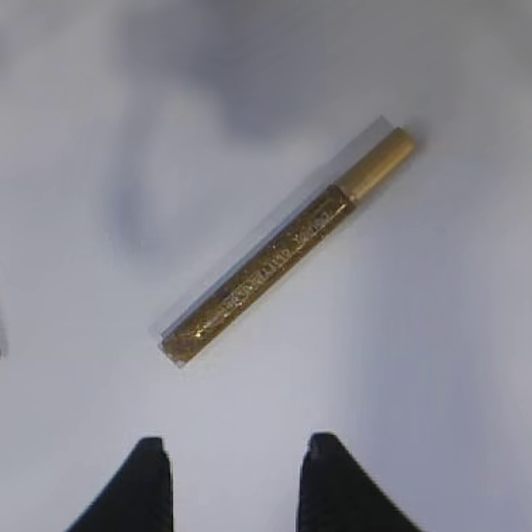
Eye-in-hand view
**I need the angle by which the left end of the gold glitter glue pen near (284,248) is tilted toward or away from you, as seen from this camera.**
Away by 5 degrees

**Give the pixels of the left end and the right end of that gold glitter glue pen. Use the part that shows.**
(167,354) and (409,136)

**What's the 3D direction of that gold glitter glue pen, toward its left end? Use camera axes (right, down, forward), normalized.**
[-0.74, 0.67, 0.11]

